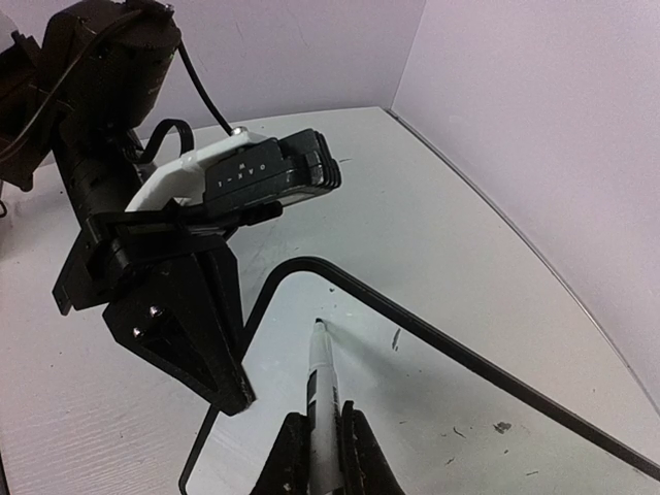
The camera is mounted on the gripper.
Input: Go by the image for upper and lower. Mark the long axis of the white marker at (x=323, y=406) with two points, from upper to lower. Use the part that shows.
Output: (x=319, y=319) and (x=327, y=494)
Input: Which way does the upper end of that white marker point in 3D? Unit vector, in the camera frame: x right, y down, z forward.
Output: [-0.05, -0.33, 0.94]
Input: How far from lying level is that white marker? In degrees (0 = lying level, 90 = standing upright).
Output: 29 degrees
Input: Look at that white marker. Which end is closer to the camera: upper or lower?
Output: Lower
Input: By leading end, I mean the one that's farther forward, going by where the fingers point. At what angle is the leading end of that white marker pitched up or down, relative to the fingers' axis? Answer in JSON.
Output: {"direction": "down", "degrees": 7}
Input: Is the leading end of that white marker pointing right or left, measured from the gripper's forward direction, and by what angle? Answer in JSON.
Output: {"direction": "left", "degrees": 2}
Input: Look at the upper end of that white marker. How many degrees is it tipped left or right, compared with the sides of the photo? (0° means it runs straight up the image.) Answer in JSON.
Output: {"direction": "left", "degrees": 3}
